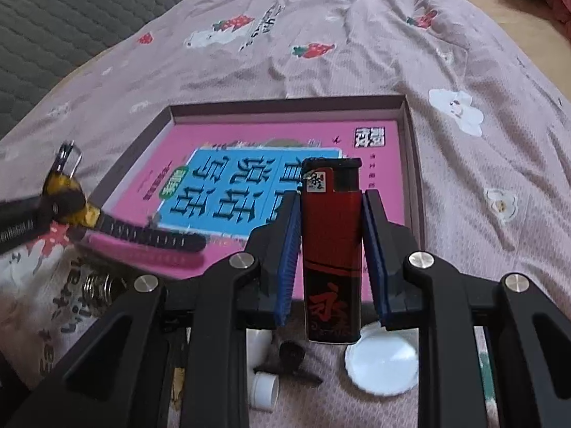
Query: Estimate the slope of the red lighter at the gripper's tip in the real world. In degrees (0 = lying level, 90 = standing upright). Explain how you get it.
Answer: Ends: lower (330, 343); upper (331, 158)
Axis, upper to lower (right, down, forward): (0.00, 0.98, 0.20)
Up: (-0.17, -0.58, -0.80)
Result: 46 degrees.
